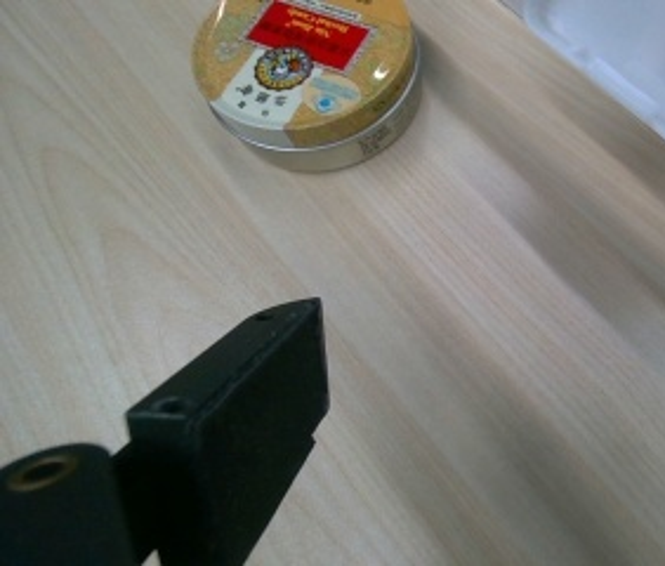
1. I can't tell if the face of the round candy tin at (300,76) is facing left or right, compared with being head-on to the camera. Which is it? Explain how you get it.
Normal (right, down, forward): x=-0.30, y=-0.36, z=-0.88
Result: left
